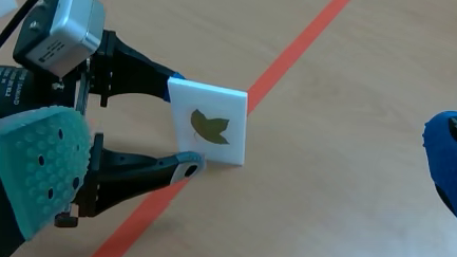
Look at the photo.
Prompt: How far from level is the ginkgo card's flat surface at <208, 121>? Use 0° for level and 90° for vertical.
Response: 86 deg.

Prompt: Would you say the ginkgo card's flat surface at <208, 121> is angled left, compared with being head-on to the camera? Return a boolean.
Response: True

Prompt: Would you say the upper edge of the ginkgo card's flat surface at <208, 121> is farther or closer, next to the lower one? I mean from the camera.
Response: Closer.

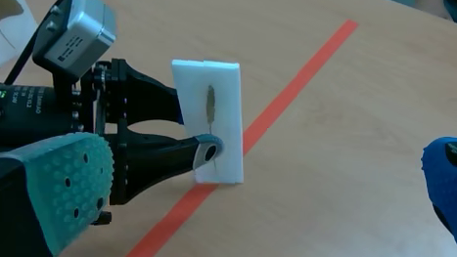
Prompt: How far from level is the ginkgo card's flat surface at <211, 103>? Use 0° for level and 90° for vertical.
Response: 83 deg.

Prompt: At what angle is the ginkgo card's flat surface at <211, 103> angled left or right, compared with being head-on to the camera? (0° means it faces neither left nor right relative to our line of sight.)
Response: Left by 2 deg.

